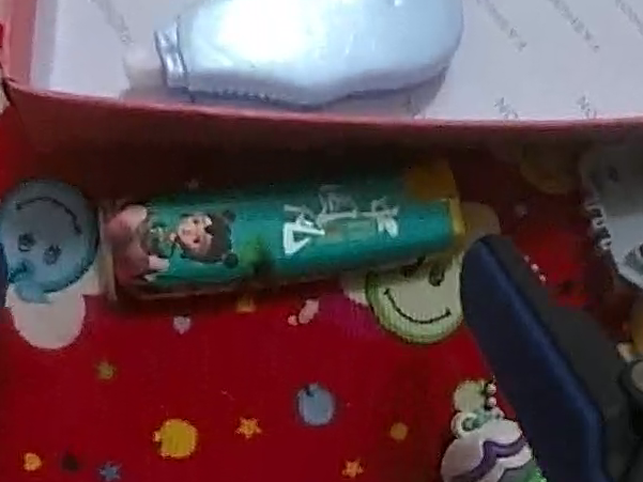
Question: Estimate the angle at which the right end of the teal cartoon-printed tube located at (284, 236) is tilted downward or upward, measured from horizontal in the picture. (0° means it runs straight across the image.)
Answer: 7 degrees up

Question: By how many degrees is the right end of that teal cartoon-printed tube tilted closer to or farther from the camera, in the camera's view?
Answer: 11 degrees farther

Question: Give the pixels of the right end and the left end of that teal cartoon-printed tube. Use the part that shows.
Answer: (461, 210) and (105, 253)

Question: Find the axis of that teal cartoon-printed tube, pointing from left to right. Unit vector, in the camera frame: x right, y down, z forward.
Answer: (0.97, -0.13, 0.22)

